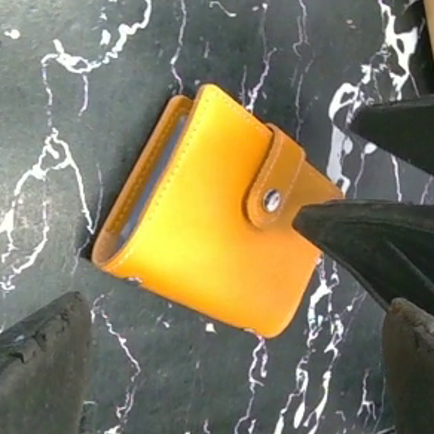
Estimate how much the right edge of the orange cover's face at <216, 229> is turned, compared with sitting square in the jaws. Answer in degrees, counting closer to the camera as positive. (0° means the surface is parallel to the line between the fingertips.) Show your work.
Normal (right, down, forward): [0.63, 0.24, -0.74]
Line between the fingertips: [1.00, 0.00, -0.04]
Result: -41
